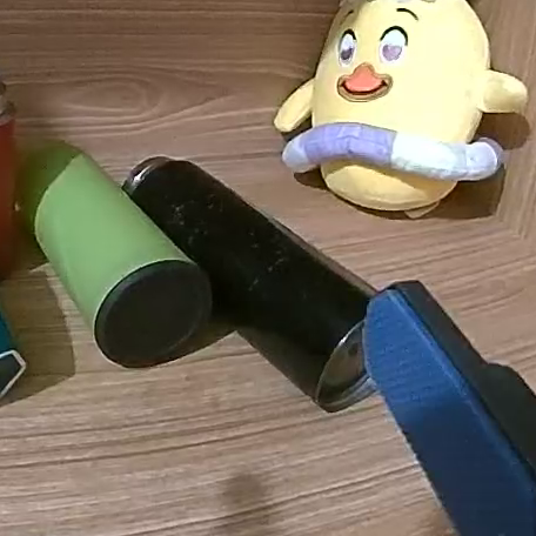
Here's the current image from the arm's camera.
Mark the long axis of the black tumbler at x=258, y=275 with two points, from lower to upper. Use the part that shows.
x=368, y=392 and x=147, y=158
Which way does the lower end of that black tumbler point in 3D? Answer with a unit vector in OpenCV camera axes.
x=0.57, y=0.58, z=-0.58
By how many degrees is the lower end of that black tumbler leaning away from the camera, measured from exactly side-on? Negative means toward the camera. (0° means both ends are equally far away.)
-38
